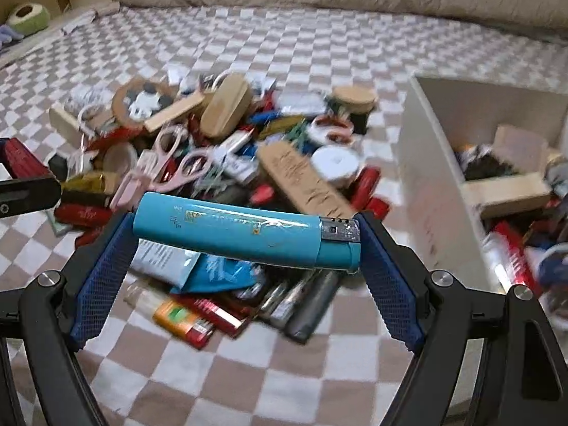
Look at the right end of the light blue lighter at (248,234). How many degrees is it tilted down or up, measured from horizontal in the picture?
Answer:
10° down
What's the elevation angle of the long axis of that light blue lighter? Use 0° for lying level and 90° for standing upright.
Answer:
3°
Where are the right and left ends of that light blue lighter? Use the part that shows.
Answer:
(361,248) and (135,210)
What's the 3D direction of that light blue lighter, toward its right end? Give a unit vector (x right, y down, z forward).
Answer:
[0.99, 0.14, -0.03]
